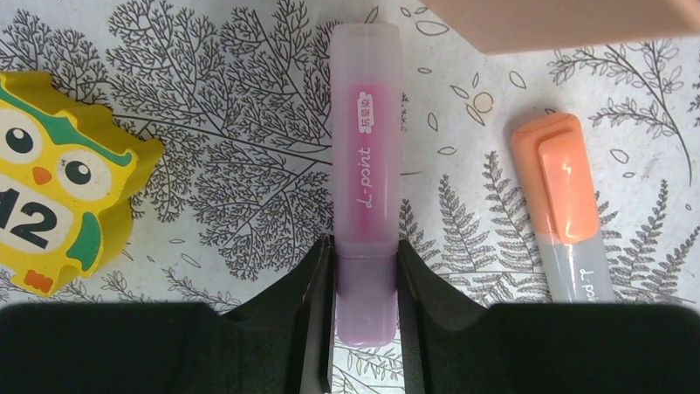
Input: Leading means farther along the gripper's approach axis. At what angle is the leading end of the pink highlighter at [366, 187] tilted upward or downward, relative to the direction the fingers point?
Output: Upward by 56 degrees.
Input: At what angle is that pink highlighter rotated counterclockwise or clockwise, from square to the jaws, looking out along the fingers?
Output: 0 degrees.
